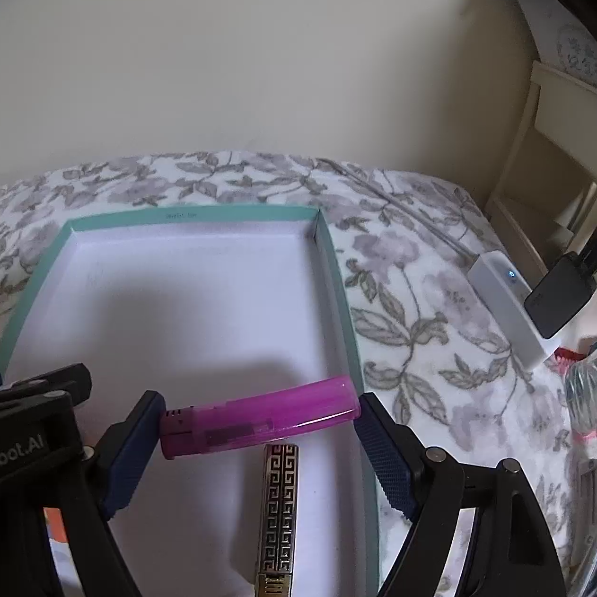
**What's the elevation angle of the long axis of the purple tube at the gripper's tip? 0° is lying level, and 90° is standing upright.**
4 deg.

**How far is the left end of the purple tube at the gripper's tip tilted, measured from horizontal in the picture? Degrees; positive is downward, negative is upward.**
13

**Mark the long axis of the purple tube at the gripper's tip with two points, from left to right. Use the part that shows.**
(160, 438) and (356, 393)

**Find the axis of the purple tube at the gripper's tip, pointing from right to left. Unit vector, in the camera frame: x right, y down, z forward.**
x=-0.95, y=0.20, z=-0.24

